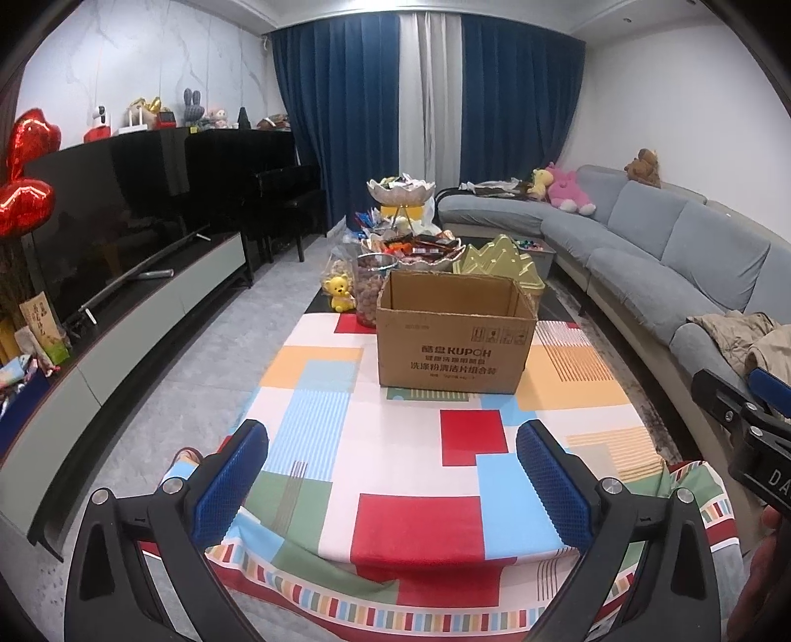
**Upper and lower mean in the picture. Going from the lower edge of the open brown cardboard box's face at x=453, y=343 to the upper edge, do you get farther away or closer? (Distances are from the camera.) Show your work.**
Normal (right, down, forward): (-0.13, 0.52, -0.85)
Result: closer

